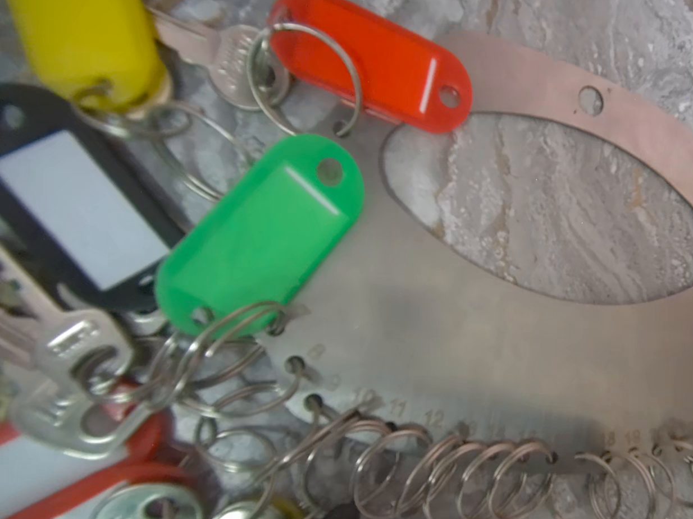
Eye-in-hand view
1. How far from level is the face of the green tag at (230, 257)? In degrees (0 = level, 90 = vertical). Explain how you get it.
Normal (right, down, forward): [0.02, 0.15, -0.99]
Up: [-0.12, -0.10, -0.99]
Result: 16°
